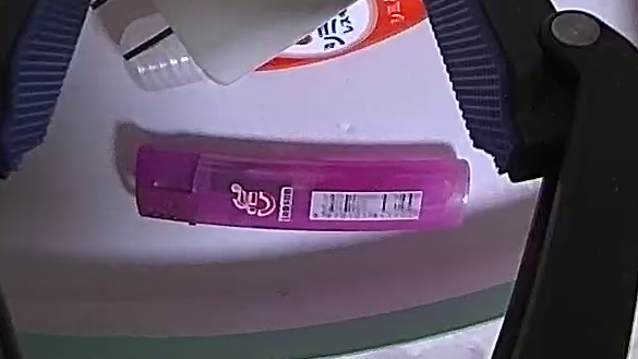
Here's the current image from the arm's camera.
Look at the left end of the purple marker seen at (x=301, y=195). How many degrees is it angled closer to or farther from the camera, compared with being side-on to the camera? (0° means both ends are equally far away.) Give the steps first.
Ends: left (x=133, y=183); right (x=469, y=188)
Axis, right to left (right, down, forward): (-1.00, -0.02, -0.07)
Result: 3° closer.
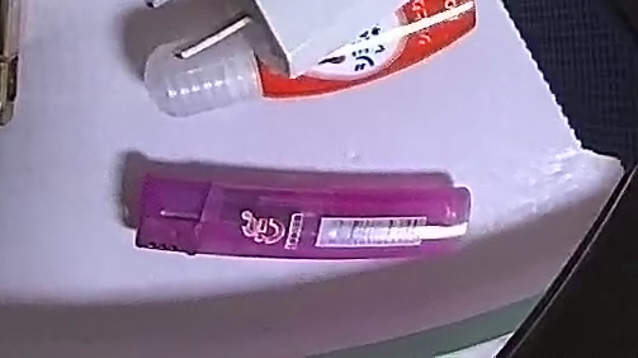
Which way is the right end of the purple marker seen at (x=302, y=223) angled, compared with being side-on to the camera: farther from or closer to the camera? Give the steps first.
Ends: right (x=469, y=220); left (x=136, y=208)
Axis, left to right (right, down, forward): (0.96, 0.08, 0.25)
Result: Farther.
